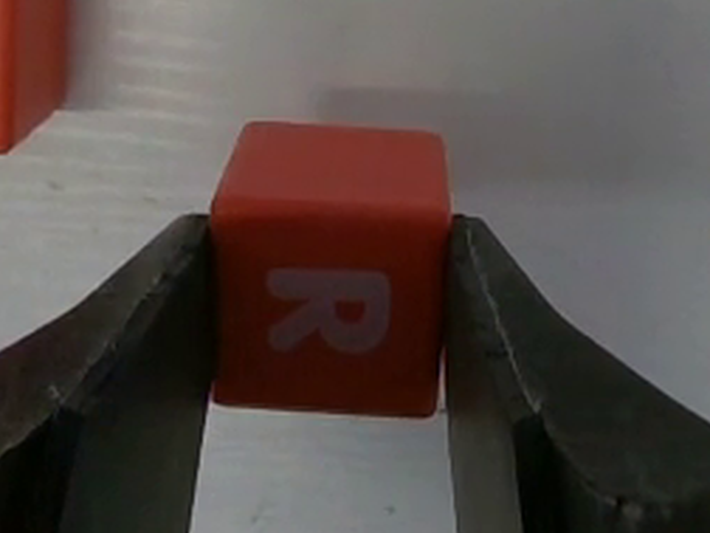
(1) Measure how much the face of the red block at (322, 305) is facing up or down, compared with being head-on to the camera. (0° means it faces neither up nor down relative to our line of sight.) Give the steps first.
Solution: Normal (right, down, forward): (-0.03, 0.44, -0.90)
Result: Down by 28°.
